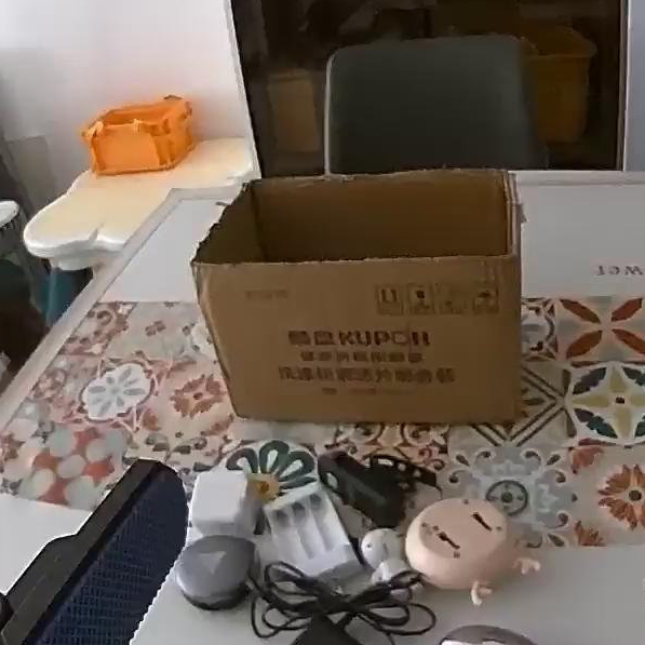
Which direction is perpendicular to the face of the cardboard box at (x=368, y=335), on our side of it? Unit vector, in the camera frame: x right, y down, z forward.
[-0.22, 0.61, -0.76]
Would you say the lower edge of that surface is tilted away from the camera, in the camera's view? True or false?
true
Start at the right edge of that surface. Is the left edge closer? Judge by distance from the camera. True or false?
false
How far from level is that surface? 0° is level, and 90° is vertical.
89 deg
